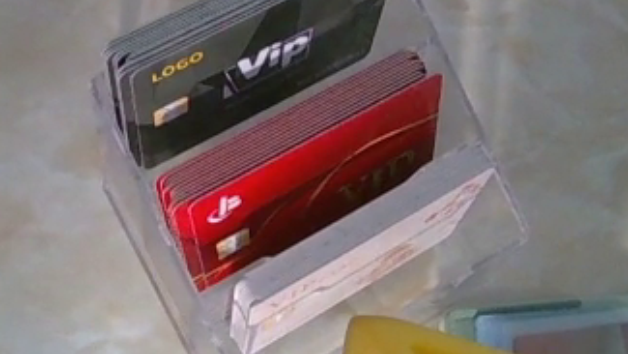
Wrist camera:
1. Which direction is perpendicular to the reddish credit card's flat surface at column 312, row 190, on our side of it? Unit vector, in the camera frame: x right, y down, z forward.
[0.58, 0.63, -0.52]
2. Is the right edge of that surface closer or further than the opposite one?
Further.
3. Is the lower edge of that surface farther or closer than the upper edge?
Farther.
